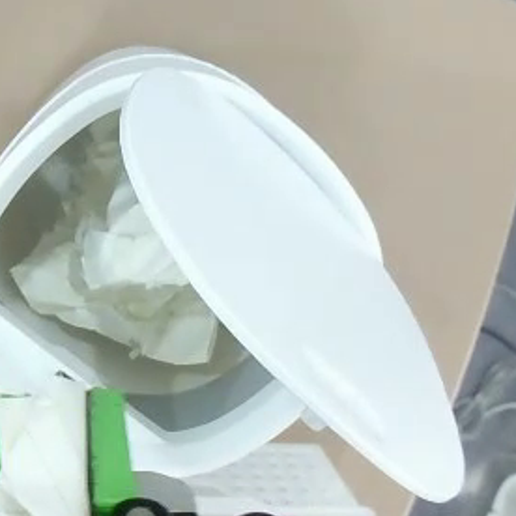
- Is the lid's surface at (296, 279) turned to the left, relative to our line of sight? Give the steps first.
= Normal (right, down, forward): x=0.73, y=-0.60, z=-0.33
Result: No.
